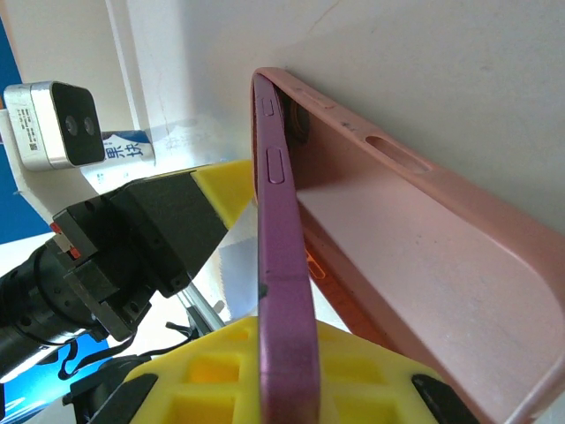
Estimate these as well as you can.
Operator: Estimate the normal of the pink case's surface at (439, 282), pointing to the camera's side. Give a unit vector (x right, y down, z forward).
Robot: (-0.87, 0.25, -0.44)
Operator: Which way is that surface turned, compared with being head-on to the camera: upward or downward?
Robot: down
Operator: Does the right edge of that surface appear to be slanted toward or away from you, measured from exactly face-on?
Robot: toward
